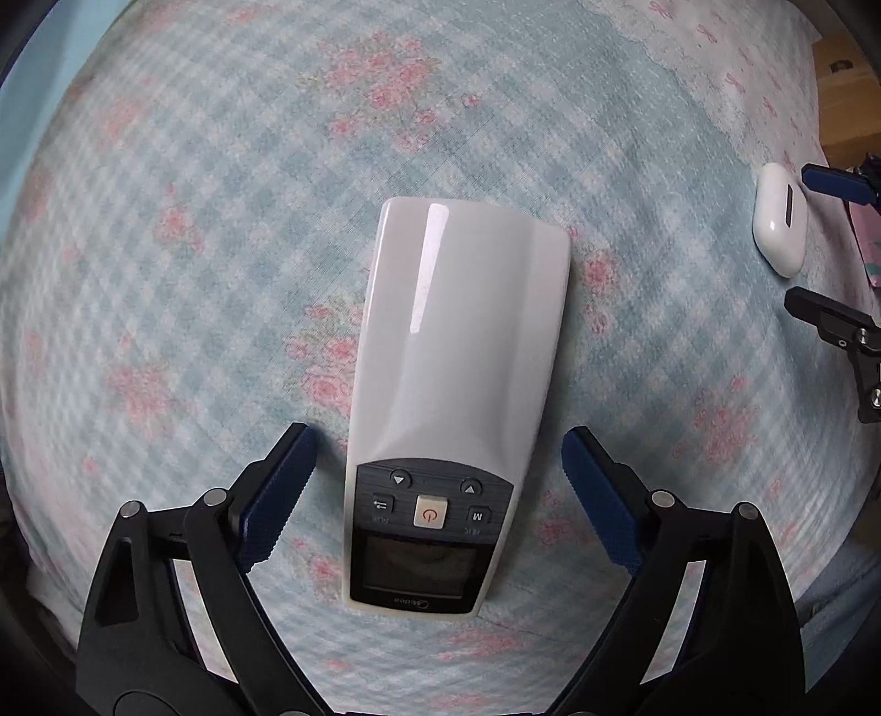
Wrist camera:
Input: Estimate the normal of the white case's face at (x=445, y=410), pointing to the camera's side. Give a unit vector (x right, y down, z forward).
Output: [0.04, 0.18, -0.98]
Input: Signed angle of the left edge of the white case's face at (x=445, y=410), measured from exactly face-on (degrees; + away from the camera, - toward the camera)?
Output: -3
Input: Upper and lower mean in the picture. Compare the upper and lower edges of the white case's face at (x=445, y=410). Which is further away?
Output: Lower.
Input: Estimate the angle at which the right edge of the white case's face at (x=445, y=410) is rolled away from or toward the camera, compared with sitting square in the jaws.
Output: 2° away.
